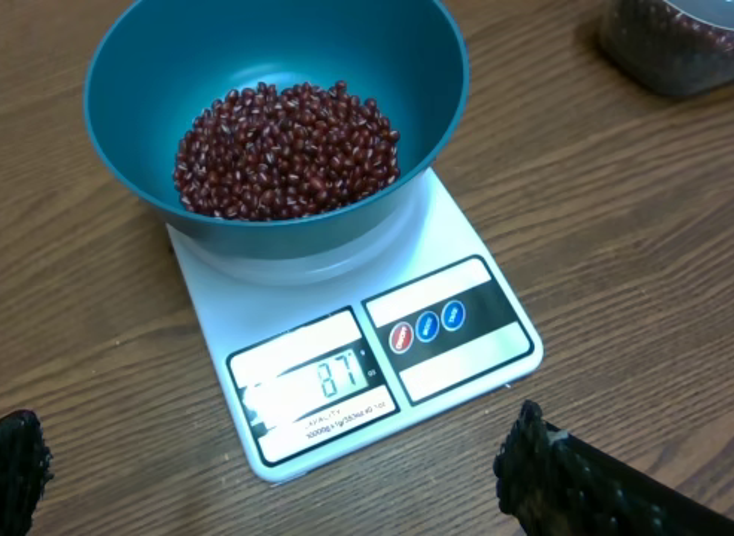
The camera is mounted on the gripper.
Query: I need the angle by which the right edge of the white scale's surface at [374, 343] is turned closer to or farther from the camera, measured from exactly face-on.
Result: farther by 8 degrees
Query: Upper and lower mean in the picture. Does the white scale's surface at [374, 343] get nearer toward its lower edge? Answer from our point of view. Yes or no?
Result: yes
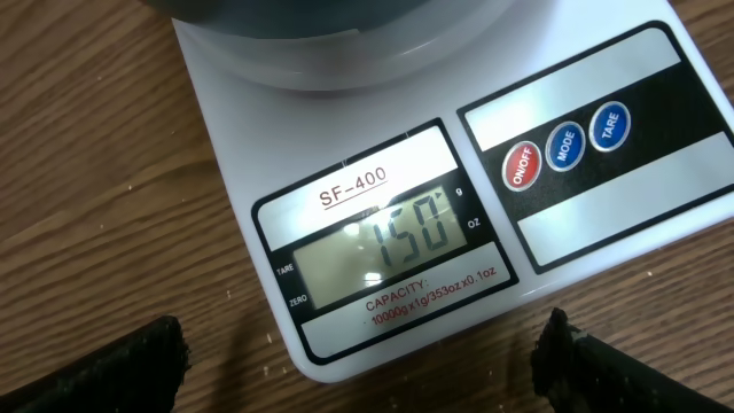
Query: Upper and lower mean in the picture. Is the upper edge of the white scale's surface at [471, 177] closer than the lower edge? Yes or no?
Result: no
